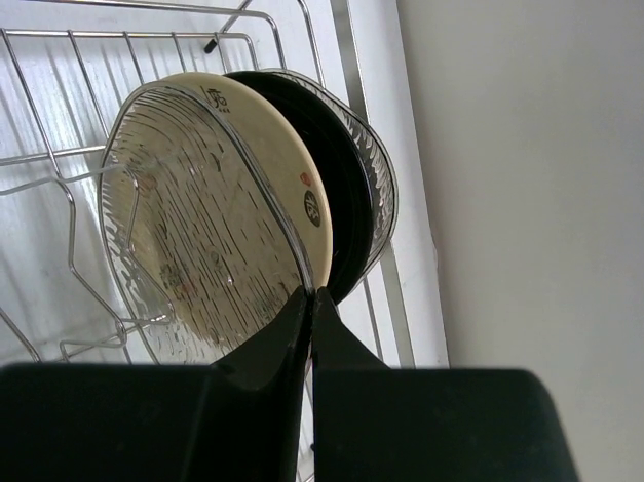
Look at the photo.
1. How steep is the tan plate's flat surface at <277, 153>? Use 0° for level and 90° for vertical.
70 degrees
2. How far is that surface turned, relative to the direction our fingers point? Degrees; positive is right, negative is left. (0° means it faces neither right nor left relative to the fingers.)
-28
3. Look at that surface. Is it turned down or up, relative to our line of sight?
Down
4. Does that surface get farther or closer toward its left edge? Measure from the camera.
Farther
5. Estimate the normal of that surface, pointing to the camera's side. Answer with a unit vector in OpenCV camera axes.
[-0.44, 0.33, -0.83]
